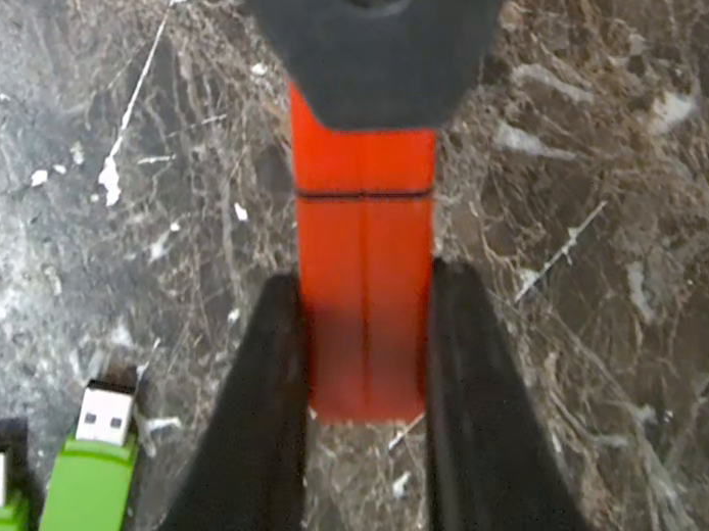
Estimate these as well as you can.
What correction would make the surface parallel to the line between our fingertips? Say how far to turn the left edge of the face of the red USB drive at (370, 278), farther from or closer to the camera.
0 degrees
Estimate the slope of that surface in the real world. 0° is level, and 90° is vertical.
24 degrees
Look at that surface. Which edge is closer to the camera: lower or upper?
The upper edge
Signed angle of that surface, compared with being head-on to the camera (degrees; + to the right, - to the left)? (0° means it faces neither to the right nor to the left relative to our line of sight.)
0
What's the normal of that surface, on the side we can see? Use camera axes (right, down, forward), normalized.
x=-0.02, y=0.71, z=-0.70
